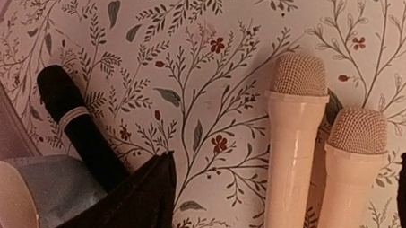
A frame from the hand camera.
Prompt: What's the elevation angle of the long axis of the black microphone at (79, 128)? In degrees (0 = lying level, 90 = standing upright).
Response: 5 degrees.

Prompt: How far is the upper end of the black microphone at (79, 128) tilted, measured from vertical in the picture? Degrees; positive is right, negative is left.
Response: -31

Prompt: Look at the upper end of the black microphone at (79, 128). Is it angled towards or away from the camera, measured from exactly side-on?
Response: Away from the camera.

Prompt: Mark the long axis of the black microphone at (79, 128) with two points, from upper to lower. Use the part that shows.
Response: (46, 67) and (117, 185)

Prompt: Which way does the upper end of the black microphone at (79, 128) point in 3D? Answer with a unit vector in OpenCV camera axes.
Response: (-0.63, -0.77, 0.12)

